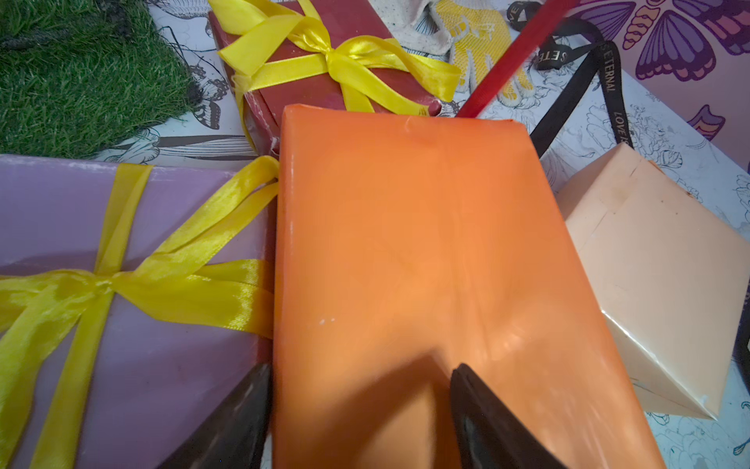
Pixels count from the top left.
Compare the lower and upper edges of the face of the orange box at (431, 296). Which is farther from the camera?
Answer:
the upper edge
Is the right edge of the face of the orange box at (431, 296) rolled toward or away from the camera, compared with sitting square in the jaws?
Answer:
away from the camera
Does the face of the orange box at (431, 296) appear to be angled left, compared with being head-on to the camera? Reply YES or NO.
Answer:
NO
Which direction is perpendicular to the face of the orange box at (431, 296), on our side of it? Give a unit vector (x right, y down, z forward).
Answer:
x=0.22, y=-0.37, z=-0.90
